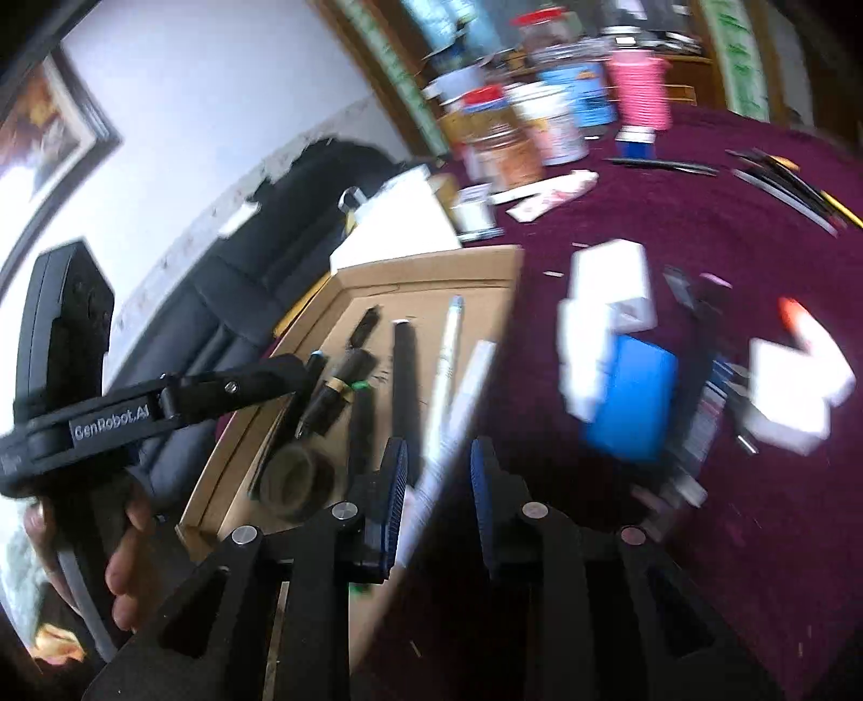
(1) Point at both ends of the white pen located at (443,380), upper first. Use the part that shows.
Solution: (457,295) and (428,464)
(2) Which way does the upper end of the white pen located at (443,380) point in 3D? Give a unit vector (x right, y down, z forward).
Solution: x=0.16, y=-0.73, z=0.66
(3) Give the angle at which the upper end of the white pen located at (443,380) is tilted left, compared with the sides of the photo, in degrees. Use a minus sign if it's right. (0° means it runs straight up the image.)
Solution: -10
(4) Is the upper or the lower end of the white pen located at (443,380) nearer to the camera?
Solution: Lower.
